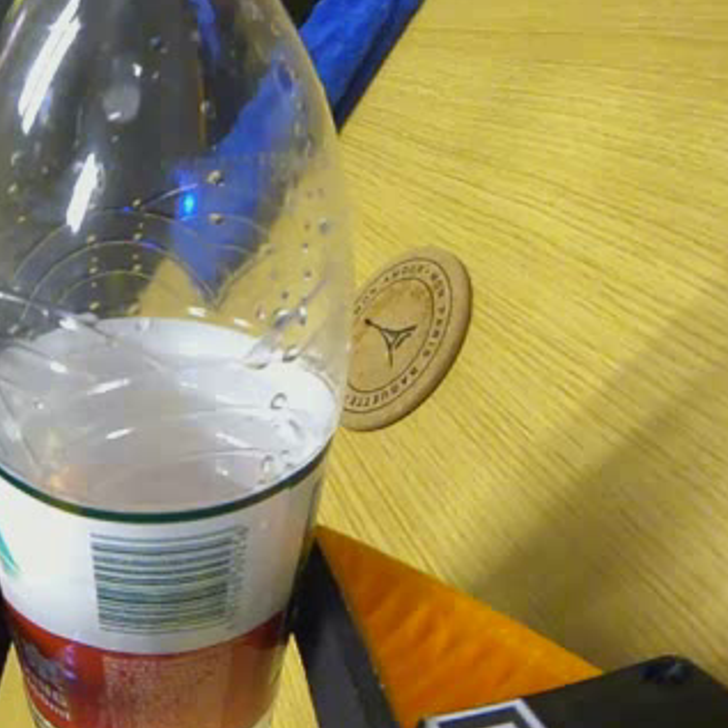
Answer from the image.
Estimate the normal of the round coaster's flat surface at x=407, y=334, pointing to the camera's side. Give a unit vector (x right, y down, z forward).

(-0.76, -0.40, -0.51)

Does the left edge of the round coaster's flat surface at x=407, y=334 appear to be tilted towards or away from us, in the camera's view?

away from us

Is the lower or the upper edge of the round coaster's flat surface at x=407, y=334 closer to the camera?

the lower edge

